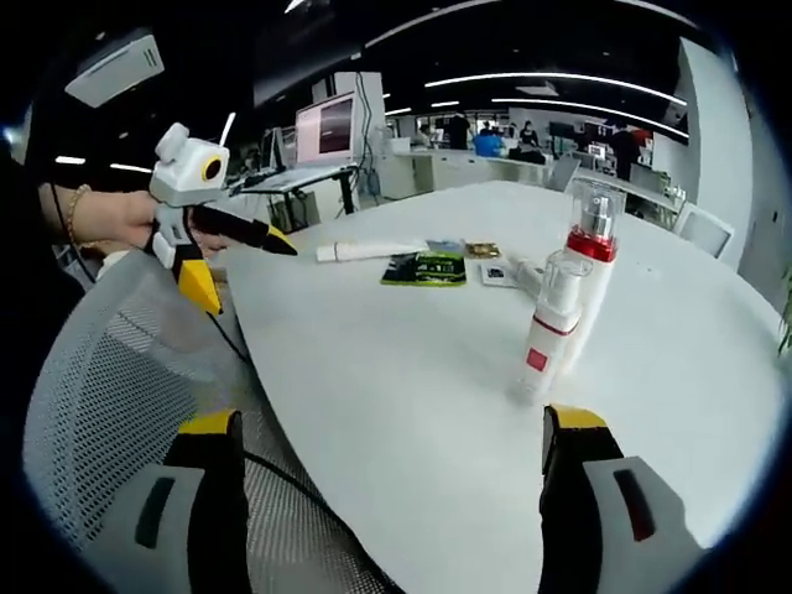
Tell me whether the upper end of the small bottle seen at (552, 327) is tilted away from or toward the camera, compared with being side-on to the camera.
Toward
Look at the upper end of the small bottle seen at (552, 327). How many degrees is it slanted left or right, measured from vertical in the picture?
16 deg right
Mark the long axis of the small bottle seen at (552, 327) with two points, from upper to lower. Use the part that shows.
(569, 252) and (527, 399)
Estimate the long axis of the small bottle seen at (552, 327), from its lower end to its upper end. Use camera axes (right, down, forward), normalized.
x=-0.07, y=-0.87, z=-0.48
